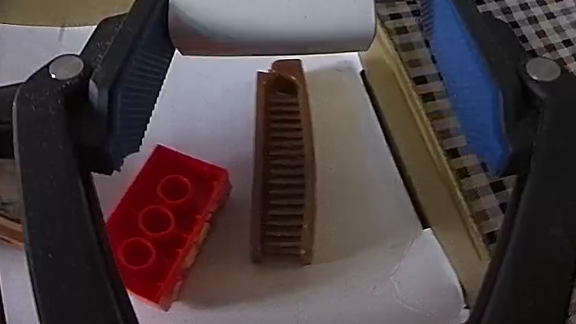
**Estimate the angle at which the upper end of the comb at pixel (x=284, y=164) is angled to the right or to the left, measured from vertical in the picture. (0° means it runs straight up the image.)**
1° to the left

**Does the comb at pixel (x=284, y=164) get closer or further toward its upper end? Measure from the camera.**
further

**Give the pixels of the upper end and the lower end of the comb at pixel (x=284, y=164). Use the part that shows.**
(x=283, y=61) and (x=286, y=265)

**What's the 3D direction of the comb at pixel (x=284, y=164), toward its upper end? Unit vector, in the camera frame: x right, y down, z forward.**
[-0.01, -0.89, 0.46]

